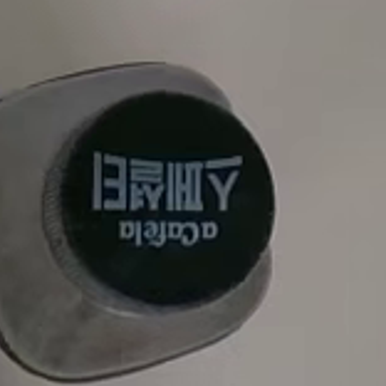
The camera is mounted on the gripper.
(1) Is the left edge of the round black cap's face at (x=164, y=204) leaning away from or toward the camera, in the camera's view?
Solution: toward
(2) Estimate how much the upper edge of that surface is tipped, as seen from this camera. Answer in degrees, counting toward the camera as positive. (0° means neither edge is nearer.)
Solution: -4
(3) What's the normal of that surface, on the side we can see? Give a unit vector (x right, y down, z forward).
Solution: (0.26, -0.08, -0.96)
